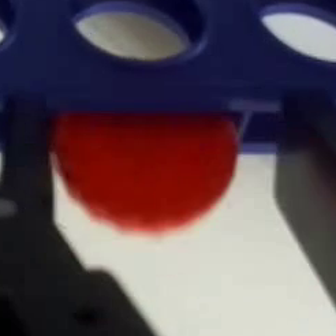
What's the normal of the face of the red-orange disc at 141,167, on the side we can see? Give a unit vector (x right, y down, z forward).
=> x=0.19, y=-0.55, z=-0.81
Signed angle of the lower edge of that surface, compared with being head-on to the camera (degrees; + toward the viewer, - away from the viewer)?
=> 34
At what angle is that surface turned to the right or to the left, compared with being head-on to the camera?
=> 12 deg right
